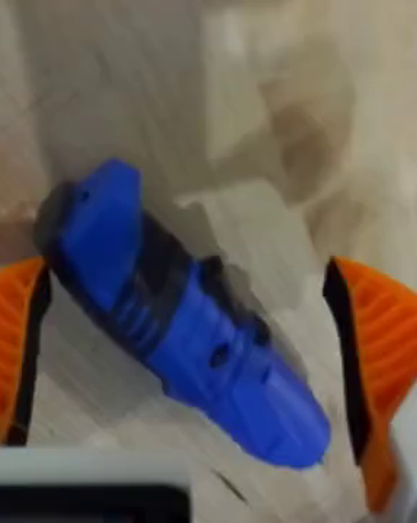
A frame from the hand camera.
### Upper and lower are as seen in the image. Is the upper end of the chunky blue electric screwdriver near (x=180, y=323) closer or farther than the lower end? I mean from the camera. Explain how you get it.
Ends: upper (x=54, y=189); lower (x=315, y=466)
Axis, lower to upper (right, down, forward): [-0.49, -0.62, -0.62]
Result: Closer

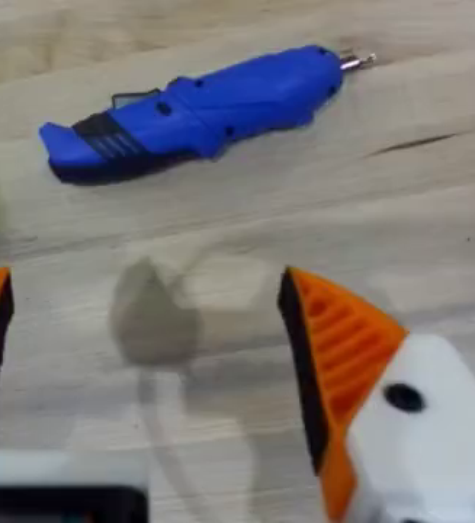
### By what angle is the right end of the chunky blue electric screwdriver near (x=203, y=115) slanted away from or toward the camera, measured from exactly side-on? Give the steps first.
Ends: right (x=373, y=55); left (x=51, y=168)
Axis, left to right (right, down, forward): [0.95, -0.31, 0.06]
Result: Away by 5 degrees

